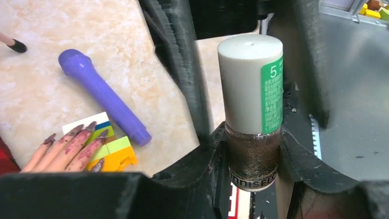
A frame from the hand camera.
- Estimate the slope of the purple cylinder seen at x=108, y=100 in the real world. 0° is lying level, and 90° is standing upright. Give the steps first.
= Ends: upper x=63, y=51; lower x=148, y=142
Axis, lower to upper (right, down, forward): x=-0.67, y=-0.67, z=0.32
Up: x=0.02, y=-0.53, z=-0.85
Result: 4°.
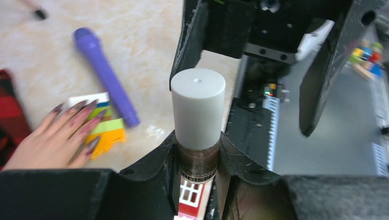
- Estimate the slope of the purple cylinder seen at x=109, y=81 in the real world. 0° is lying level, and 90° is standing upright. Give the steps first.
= Ends: upper x=79, y=28; lower x=135, y=126
Axis, lower to upper (right, down, forward): x=-0.53, y=-0.84, z=0.12
Up: x=0.29, y=-0.39, z=-0.88
Result: 4°.
